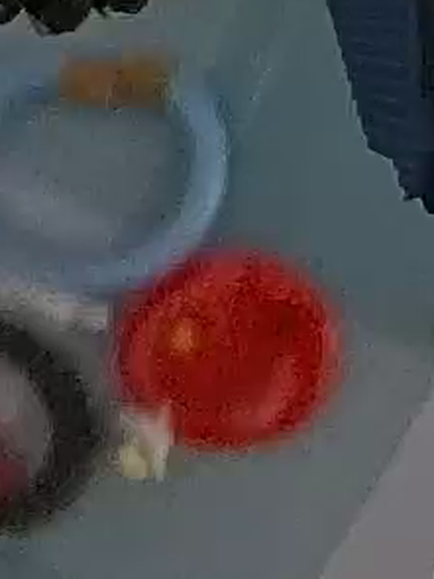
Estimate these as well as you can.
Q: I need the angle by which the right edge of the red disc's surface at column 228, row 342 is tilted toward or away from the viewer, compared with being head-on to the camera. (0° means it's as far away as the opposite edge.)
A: toward by 13 degrees
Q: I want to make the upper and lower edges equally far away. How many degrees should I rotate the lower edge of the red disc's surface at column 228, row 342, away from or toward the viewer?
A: turn it toward the viewer by 7 degrees
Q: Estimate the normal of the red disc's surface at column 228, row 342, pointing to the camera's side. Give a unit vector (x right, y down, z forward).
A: x=-0.23, y=0.07, z=-0.97
